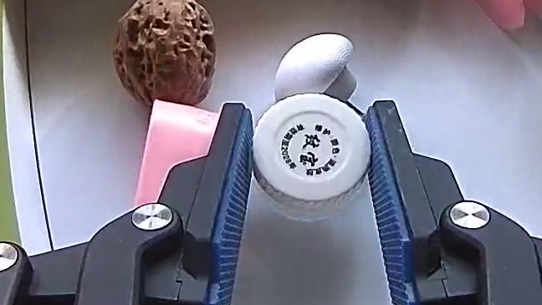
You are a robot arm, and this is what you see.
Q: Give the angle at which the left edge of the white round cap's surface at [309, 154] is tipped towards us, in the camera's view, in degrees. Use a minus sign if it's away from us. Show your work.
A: Normal (right, down, forward): [-0.07, -0.25, -0.97]
Result: 0
